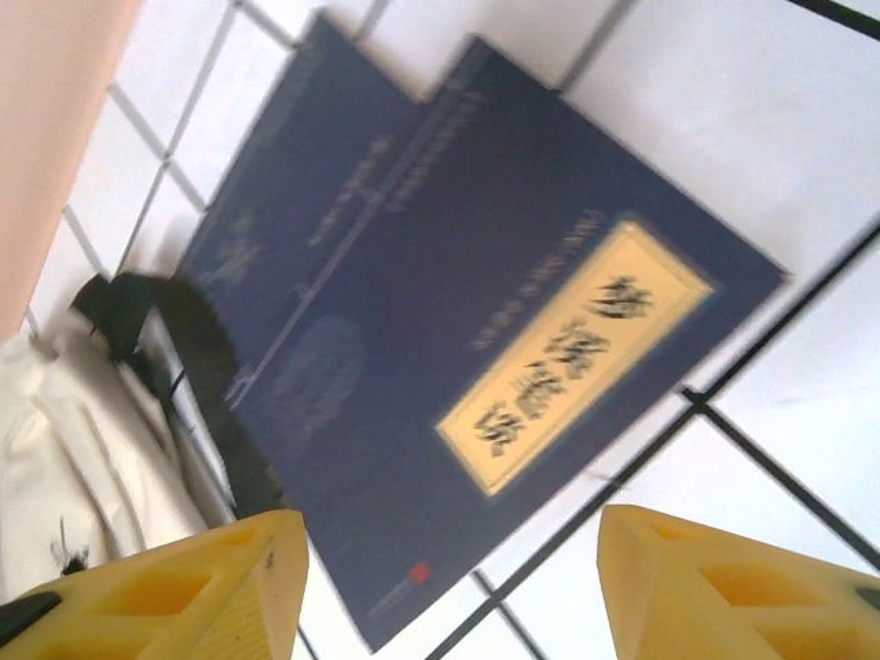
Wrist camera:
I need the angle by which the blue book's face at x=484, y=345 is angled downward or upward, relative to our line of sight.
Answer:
2° upward
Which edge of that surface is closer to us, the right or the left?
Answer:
The right edge
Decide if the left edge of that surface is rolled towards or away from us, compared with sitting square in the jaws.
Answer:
Away from us
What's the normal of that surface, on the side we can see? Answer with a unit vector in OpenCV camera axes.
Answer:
(-0.55, -0.05, -0.83)
